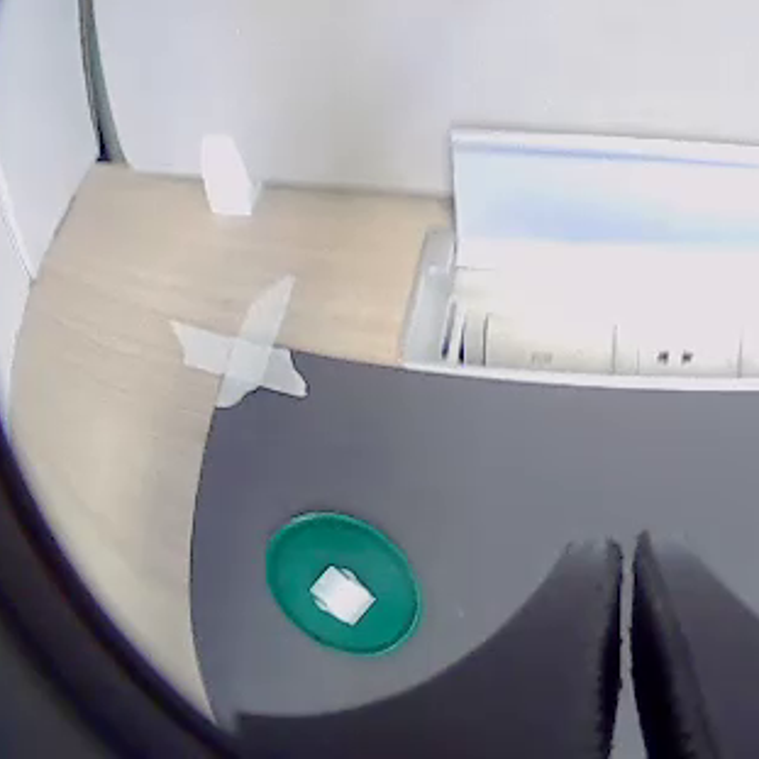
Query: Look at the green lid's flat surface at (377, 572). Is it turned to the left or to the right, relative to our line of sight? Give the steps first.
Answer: Normal (right, down, forward): (-0.18, -0.55, -0.82)
Result: Left
